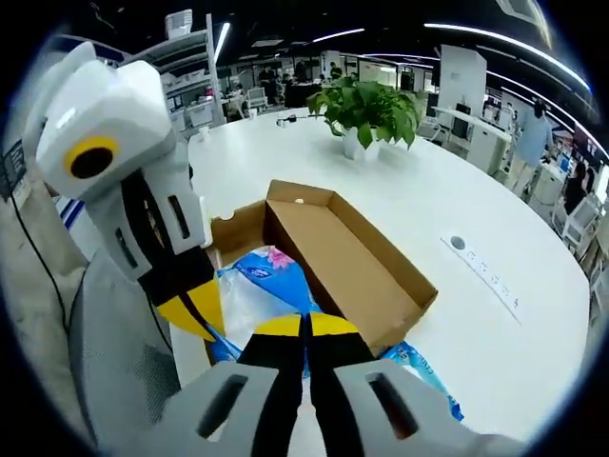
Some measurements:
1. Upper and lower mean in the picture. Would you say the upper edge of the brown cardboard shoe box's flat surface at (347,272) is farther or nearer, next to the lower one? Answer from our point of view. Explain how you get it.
Normal (right, down, forward): (0.38, -0.80, -0.46)
Result: Farther
